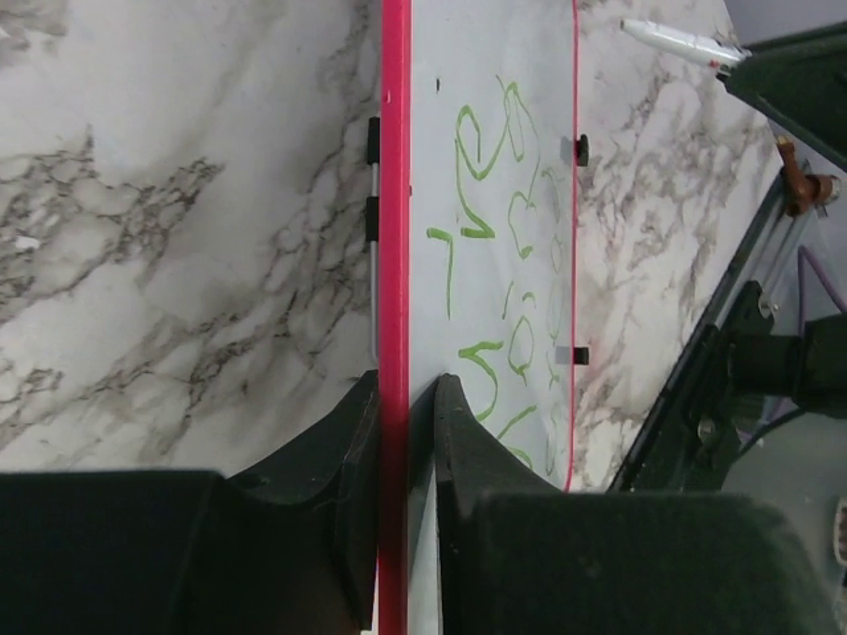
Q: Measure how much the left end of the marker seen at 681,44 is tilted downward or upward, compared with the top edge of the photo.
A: Upward by 19 degrees.
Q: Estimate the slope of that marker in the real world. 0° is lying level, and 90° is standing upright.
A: 34 degrees.
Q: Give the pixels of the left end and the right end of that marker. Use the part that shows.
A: 620,23 and 744,66
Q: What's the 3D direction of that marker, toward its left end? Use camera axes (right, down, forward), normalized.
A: x=-0.94, y=-0.34, z=0.04
